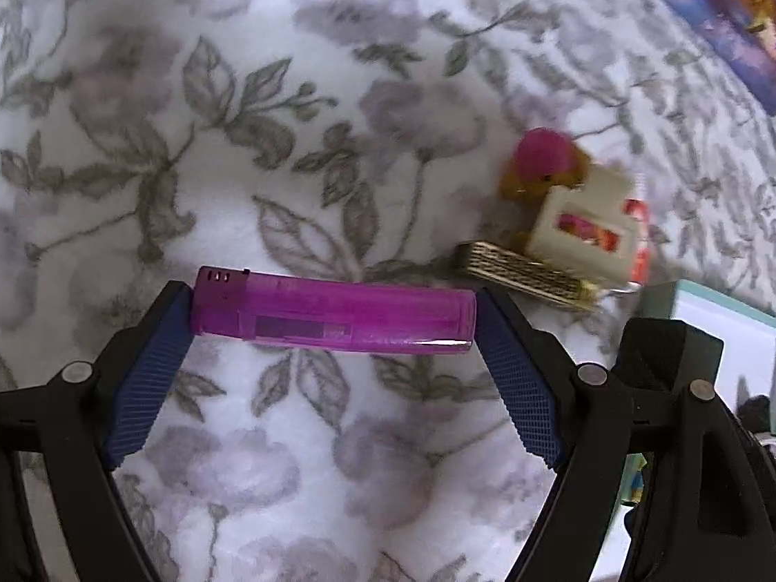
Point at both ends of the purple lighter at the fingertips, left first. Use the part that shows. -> x=191, y=298 and x=476, y=327
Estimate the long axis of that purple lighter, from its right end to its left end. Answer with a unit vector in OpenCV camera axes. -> (-0.97, -0.09, -0.24)
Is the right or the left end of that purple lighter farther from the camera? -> Right
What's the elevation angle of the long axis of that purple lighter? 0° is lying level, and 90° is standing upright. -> 2°
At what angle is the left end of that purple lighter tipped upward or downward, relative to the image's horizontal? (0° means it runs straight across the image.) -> Up by 6°
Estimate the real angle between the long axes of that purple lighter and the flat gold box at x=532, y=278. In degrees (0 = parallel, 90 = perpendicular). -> 14°
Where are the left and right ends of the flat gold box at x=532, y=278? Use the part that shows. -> x=456, y=250 and x=608, y=305
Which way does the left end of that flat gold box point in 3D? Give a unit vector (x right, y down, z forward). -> (-0.91, -0.33, -0.26)
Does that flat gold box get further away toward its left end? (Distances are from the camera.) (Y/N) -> N
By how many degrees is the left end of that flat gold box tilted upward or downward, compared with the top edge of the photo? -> Up by 20°
